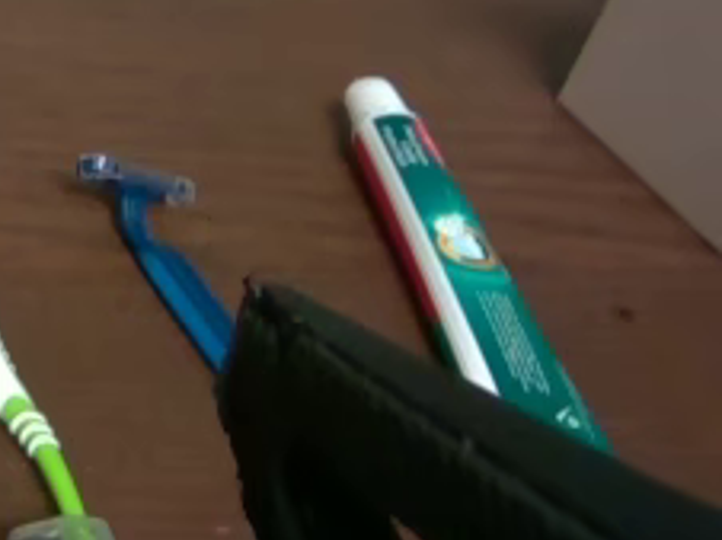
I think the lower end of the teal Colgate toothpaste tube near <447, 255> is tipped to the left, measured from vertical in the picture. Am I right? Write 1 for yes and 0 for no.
0

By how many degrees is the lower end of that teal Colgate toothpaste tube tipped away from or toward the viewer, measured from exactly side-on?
Toward by 36 degrees.

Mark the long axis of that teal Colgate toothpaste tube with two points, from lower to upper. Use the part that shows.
<563, 457> and <350, 83>

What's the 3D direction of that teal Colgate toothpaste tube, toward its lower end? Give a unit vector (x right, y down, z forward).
[0.28, 0.77, -0.58]

